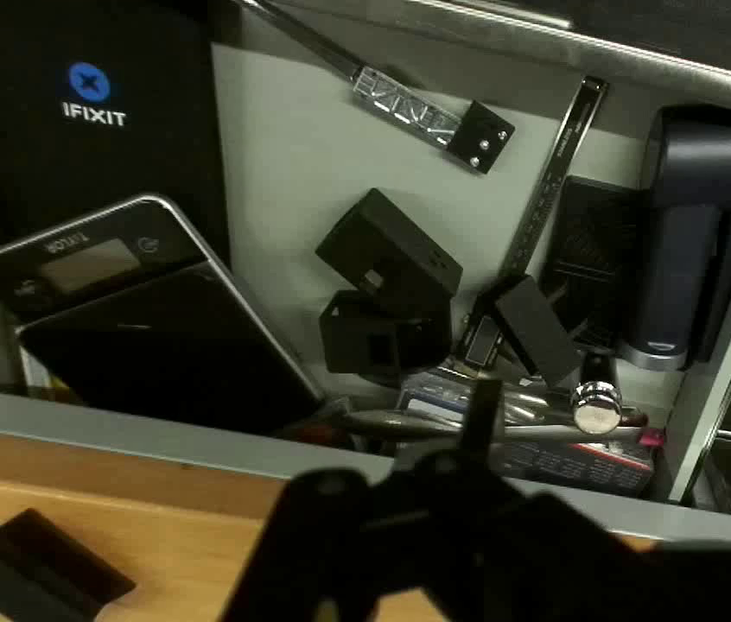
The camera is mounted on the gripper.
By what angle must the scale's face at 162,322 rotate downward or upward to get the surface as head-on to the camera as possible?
turn it 34° upward
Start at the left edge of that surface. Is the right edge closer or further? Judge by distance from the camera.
closer
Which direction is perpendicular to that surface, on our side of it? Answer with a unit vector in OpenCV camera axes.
(-0.17, 0.50, -0.85)
